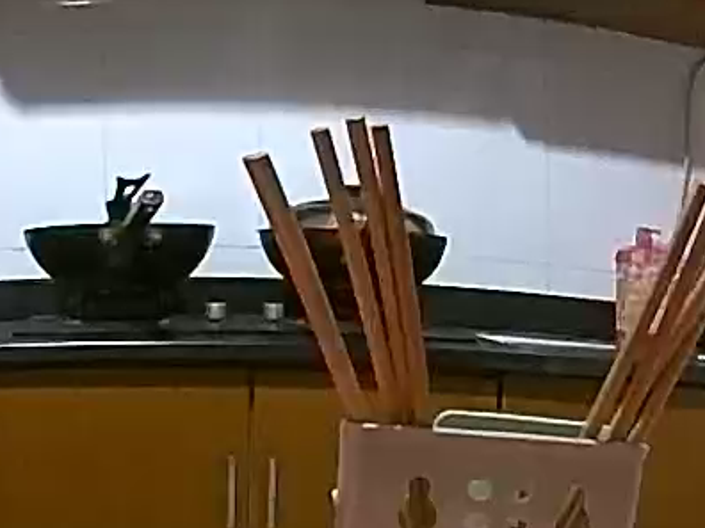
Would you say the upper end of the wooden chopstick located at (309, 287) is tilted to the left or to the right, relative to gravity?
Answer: left
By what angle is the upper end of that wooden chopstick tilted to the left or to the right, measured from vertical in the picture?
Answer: 21 degrees left
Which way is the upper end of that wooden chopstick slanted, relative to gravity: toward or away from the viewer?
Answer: toward
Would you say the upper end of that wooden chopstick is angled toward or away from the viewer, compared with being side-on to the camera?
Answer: toward
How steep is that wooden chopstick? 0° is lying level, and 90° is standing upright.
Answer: 60 degrees
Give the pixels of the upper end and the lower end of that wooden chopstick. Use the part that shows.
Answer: (254, 154) and (360, 422)
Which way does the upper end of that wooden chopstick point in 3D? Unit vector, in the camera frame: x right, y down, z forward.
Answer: (-0.31, -0.89, -0.32)
